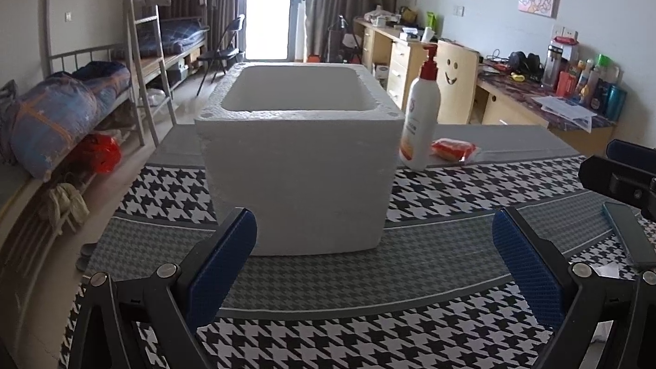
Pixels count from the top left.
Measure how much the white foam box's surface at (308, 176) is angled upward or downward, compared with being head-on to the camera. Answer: 37° downward
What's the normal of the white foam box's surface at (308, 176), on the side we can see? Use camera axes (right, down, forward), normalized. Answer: x=0.11, y=0.62, z=-0.78
